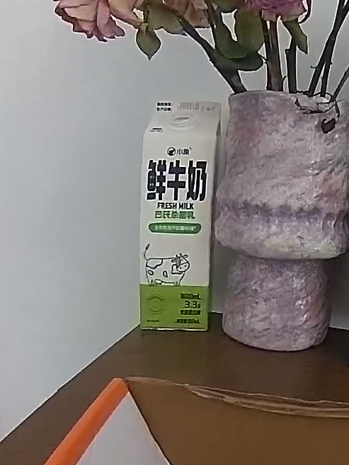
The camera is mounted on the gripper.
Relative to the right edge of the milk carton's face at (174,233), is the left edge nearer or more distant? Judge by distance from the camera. More distant
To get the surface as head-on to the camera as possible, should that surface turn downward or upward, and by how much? Turn it 9 degrees up
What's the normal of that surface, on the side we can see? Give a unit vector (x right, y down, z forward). x=-0.15, y=0.16, z=-0.98
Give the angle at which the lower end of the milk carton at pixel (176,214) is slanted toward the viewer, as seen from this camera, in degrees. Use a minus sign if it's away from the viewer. -8
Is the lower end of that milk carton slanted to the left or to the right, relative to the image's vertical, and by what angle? 3 degrees left
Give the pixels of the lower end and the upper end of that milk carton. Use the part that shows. (172,329) and (184,101)
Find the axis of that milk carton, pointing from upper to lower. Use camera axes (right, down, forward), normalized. x=-0.02, y=0.99, z=0.16
